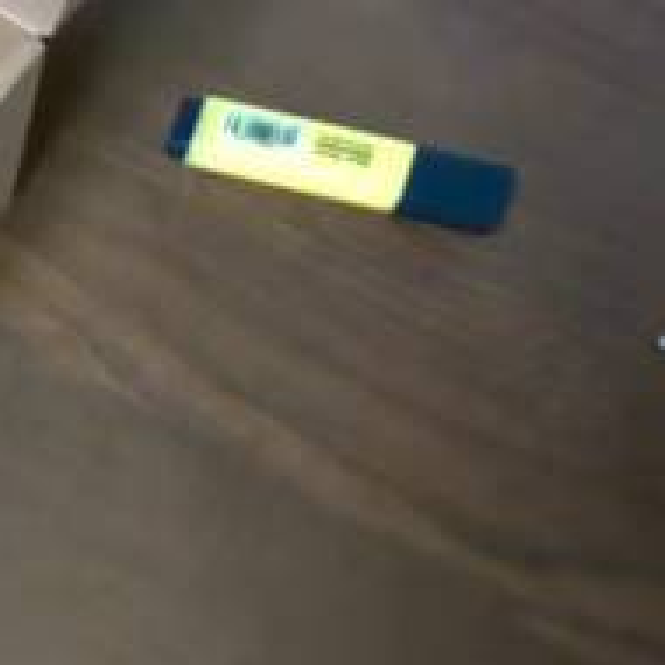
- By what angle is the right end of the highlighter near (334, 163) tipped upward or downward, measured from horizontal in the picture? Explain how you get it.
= Ends: right (509, 204); left (174, 125)
Result: 13° down.
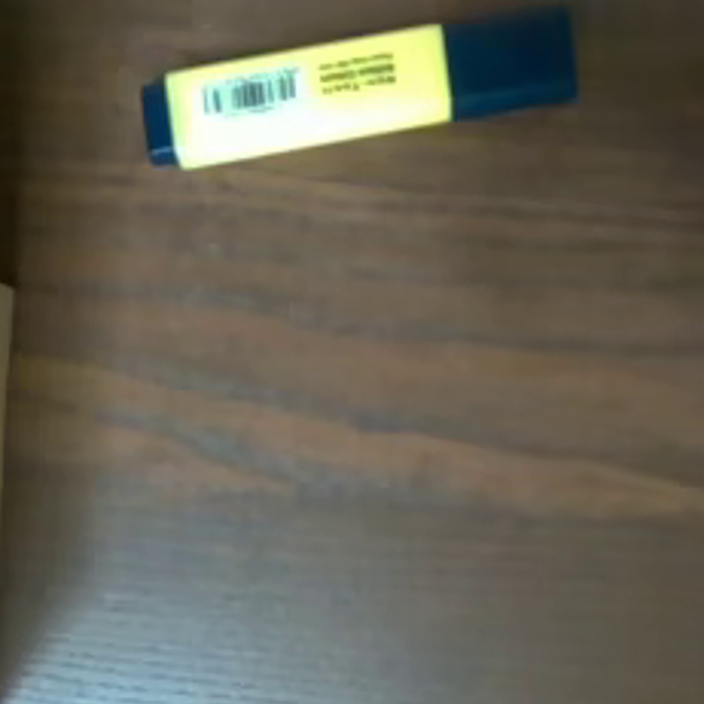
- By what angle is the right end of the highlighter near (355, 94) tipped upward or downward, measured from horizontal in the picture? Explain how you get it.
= Ends: right (577, 61); left (145, 125)
Result: 8° up.
